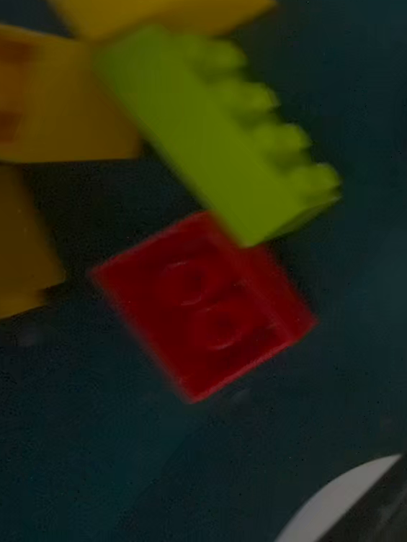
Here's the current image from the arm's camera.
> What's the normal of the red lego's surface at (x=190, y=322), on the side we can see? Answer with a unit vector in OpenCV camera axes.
x=-0.44, y=0.21, z=-0.87
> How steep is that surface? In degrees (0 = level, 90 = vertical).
2°
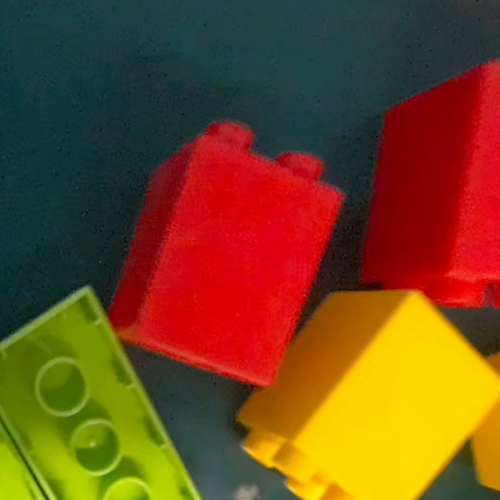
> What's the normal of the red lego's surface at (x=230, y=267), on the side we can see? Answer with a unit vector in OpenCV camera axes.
x=0.38, y=-0.02, z=-0.93
